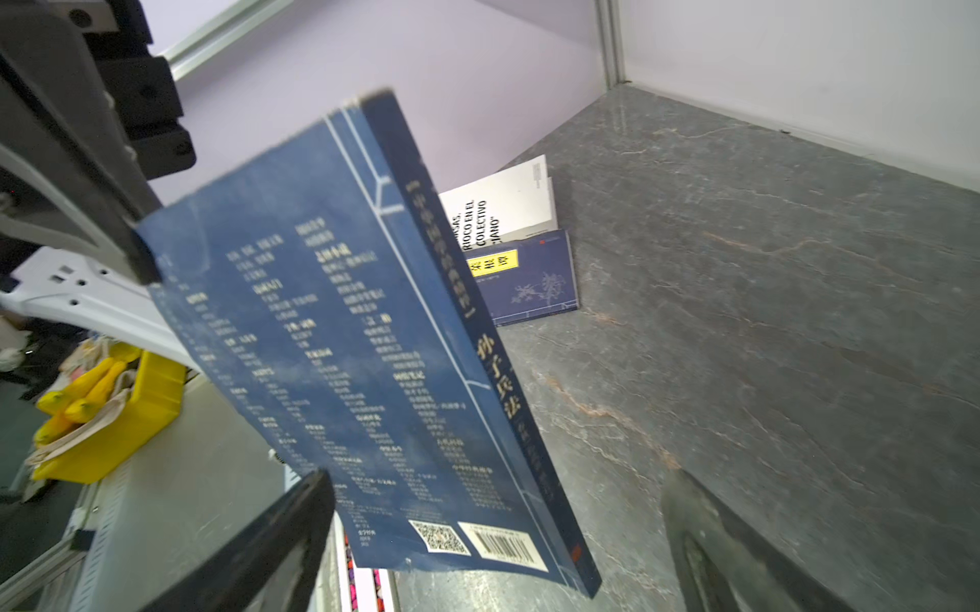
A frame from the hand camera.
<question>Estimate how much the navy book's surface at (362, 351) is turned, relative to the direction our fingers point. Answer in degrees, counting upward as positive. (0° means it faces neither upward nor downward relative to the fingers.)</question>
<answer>-5</answer>
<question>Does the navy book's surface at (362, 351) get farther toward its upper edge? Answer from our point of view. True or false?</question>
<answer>False</answer>
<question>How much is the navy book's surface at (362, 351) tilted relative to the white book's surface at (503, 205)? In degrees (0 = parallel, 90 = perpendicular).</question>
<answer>64 degrees</answer>
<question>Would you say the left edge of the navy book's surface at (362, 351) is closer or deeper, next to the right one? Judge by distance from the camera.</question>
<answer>Deeper</answer>
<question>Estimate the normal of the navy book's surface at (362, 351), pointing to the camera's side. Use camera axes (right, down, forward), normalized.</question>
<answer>(-0.31, 0.53, -0.79)</answer>
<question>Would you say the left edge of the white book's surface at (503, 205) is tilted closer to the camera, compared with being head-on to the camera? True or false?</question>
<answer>False</answer>
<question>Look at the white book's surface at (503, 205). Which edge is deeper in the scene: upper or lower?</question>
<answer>The upper edge</answer>
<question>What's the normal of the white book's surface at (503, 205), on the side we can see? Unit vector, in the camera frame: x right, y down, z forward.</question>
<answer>(-0.40, -0.53, -0.75)</answer>
